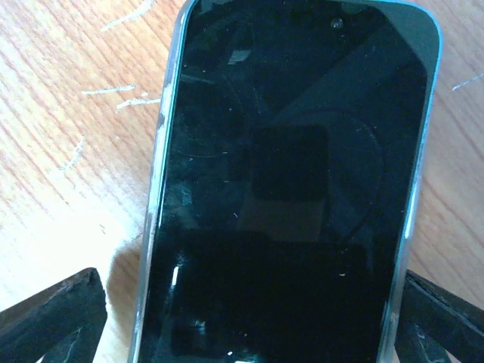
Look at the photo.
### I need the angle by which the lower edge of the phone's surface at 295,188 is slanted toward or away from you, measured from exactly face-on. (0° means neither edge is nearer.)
2 deg away

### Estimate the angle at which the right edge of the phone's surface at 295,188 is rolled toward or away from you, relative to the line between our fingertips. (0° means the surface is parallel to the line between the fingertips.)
0 deg

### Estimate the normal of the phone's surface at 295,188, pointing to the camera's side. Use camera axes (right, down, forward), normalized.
x=-0.02, y=0.01, z=-1.00

